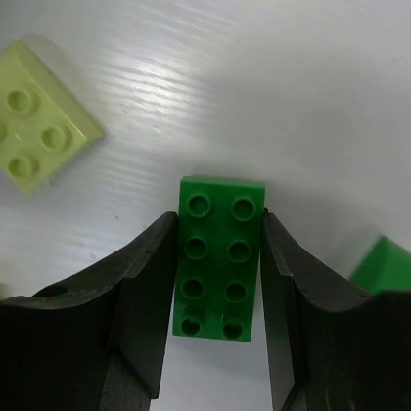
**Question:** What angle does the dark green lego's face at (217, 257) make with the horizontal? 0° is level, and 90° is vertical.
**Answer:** 2 degrees

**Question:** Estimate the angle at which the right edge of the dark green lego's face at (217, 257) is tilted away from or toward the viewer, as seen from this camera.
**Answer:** Toward by 2 degrees

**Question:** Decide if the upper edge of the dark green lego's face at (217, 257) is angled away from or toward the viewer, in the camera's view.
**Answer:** Toward

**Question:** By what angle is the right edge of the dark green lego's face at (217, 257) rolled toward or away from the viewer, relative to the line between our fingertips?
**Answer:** 0 degrees

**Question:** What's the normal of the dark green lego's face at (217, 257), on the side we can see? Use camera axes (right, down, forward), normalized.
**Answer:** x=-0.07, y=0.25, z=-0.96

